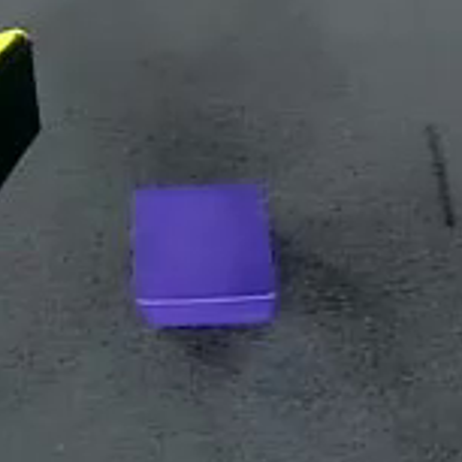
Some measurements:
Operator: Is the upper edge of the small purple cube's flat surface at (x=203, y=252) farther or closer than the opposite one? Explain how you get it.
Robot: Normal (right, down, forward): (0.00, -0.32, -0.95)
Result: Farther
